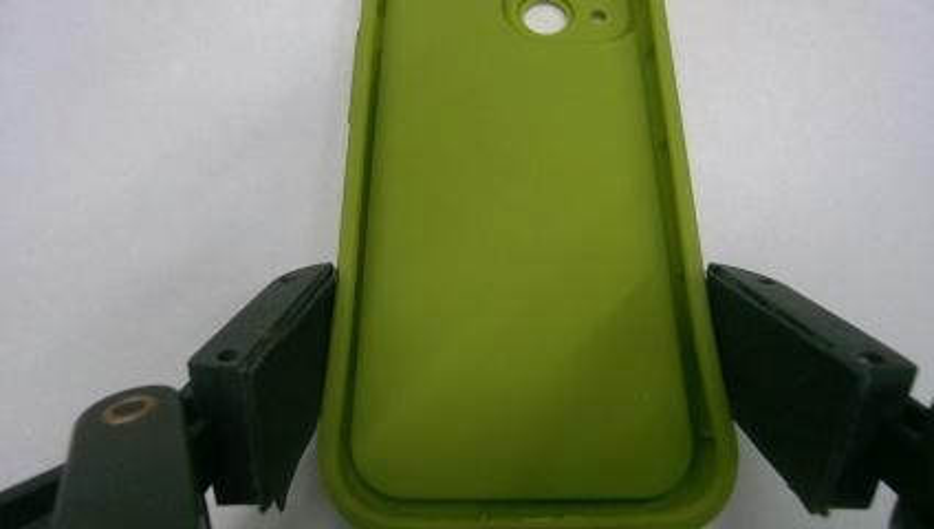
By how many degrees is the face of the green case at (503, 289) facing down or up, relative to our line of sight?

Up by 13°.

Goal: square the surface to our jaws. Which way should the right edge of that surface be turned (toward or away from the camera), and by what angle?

0°.

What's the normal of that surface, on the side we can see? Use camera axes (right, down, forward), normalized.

x=0.01, y=-0.28, z=-0.96

